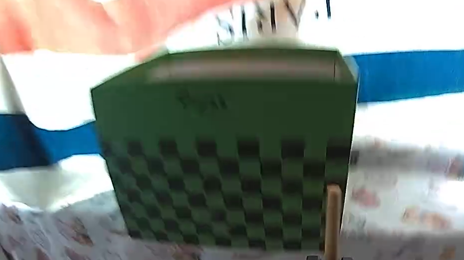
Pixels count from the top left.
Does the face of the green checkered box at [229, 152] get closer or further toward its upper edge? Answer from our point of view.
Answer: closer
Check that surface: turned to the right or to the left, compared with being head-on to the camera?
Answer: to the left
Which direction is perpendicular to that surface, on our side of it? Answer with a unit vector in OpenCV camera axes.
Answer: [-0.23, 0.40, -0.89]
